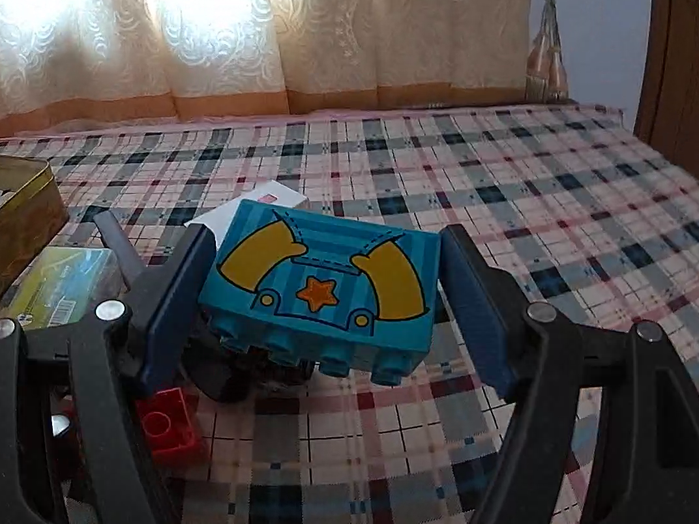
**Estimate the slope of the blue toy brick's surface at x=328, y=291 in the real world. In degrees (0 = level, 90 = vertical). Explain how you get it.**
Normal (right, down, forward): x=0.05, y=-0.49, z=-0.87
Up: x=-0.01, y=-0.73, z=-0.68
Result: 18 degrees

